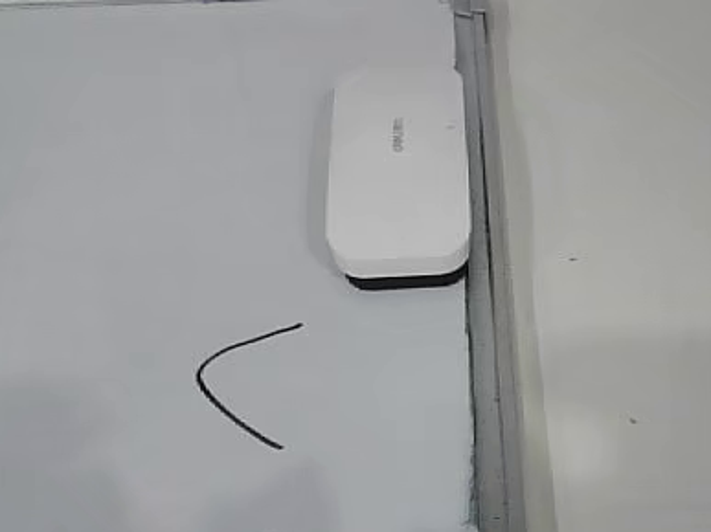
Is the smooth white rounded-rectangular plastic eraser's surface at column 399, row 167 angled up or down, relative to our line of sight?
Up.

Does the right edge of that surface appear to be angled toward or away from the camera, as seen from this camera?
Toward.

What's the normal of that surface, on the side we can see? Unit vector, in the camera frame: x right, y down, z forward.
[-0.15, -0.69, -0.71]

